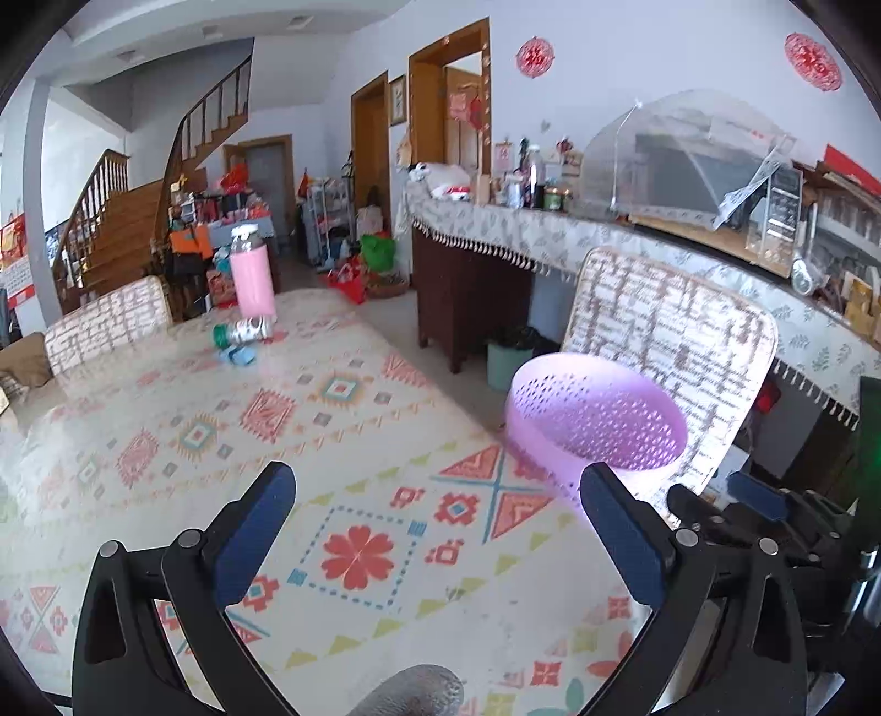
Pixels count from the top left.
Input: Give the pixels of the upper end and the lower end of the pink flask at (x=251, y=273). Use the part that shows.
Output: (x=245, y=224) and (x=260, y=321)
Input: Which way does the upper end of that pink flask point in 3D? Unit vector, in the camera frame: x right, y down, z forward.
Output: x=-0.02, y=-0.90, z=-0.43
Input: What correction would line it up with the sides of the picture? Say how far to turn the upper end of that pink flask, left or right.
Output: turn it 9 degrees right
